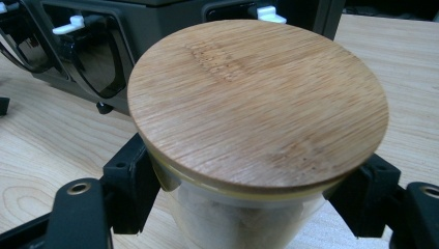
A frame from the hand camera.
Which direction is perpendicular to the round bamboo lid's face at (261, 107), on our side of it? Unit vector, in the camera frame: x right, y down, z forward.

x=0.01, y=-0.63, z=-0.78

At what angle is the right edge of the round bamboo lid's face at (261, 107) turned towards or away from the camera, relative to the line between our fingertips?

0 degrees.

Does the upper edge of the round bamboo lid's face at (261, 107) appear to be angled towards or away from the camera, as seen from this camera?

Away.

